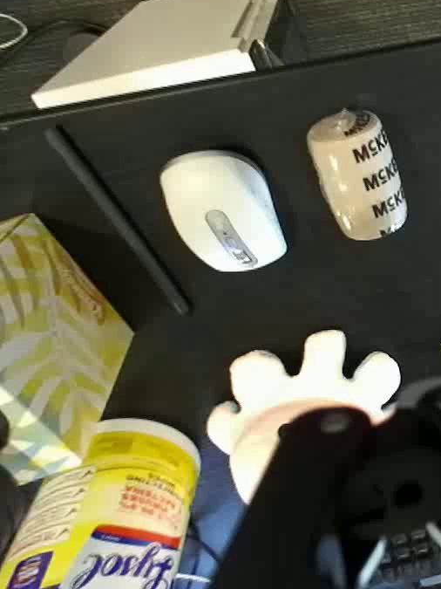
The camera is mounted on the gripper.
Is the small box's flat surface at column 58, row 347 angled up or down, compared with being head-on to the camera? Up
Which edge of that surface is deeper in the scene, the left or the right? Right
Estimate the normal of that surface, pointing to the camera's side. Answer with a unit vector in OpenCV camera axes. (0.89, -0.36, -0.28)
